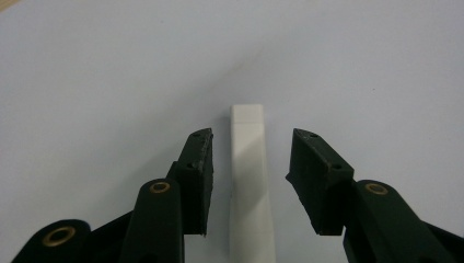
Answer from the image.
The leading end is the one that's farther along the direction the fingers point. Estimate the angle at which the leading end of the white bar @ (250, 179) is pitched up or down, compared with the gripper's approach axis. Up by 54°.
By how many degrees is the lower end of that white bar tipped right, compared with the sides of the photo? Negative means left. 2
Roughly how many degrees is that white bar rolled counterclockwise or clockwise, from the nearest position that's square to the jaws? Counterclockwise by 1°.
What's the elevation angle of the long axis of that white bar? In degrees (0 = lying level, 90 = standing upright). 2°.
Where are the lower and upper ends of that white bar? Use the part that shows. (253, 262) and (247, 105)
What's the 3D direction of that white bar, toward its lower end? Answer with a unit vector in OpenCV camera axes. x=0.02, y=0.95, z=-0.30
